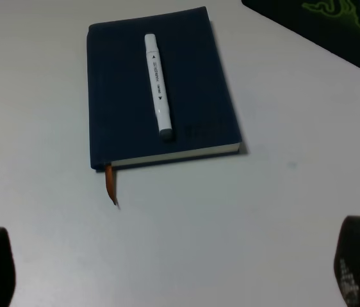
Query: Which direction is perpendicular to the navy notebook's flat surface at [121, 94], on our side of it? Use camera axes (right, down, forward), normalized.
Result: [-0.02, -0.54, -0.84]
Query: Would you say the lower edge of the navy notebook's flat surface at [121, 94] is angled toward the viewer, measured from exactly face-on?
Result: Yes.
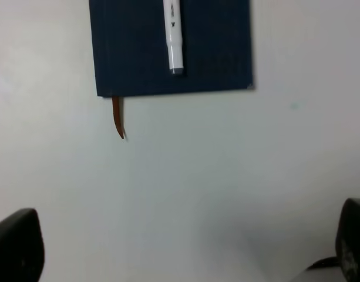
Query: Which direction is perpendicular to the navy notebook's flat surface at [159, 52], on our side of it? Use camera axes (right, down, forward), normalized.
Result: [0.03, 0.05, -1.00]
